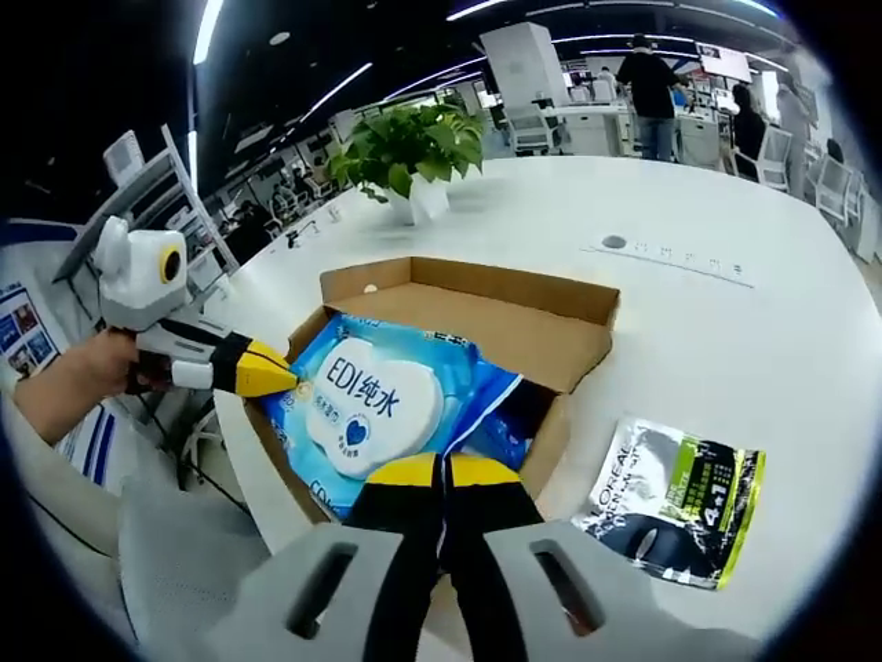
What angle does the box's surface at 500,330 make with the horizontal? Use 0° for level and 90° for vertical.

29 degrees

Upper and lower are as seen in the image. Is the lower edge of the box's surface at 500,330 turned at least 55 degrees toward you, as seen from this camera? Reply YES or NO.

YES

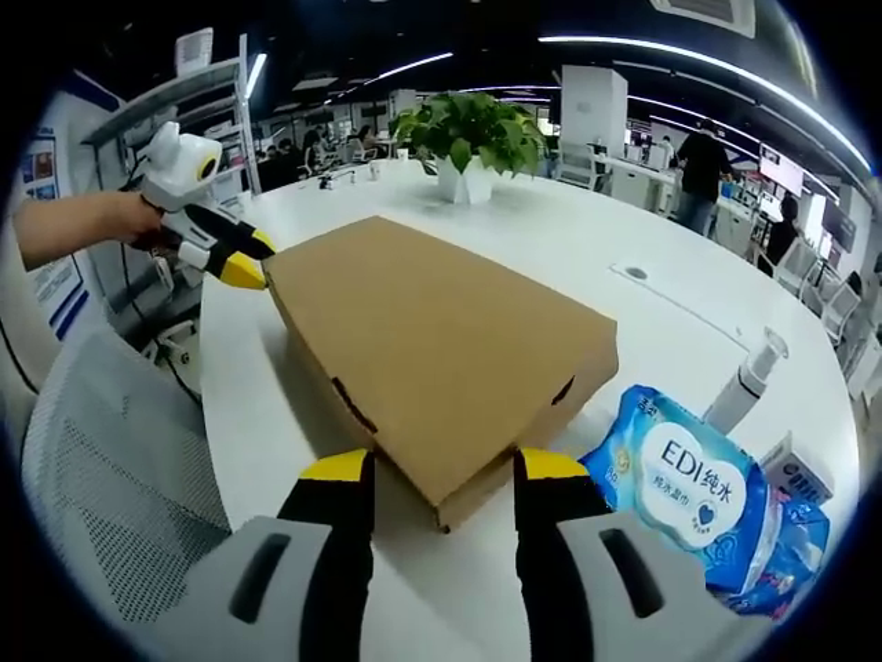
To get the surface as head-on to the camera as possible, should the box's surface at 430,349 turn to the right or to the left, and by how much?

Turn it to the right by 6 degrees

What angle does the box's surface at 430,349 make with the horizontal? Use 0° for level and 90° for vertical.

1 degree

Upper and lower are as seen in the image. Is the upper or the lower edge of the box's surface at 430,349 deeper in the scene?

The upper edge

